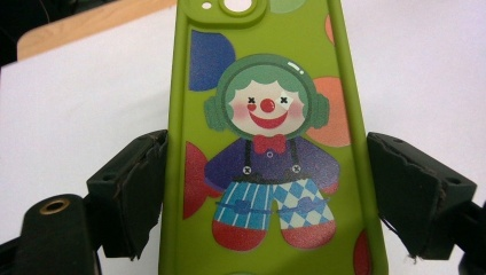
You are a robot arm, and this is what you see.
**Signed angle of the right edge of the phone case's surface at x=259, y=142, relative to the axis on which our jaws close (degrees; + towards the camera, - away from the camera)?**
-1

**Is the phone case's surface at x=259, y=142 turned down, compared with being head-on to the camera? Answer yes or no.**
No

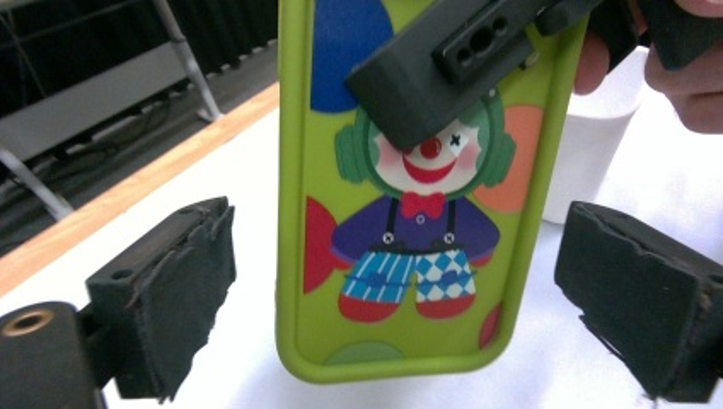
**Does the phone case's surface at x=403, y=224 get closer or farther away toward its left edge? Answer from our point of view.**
Closer

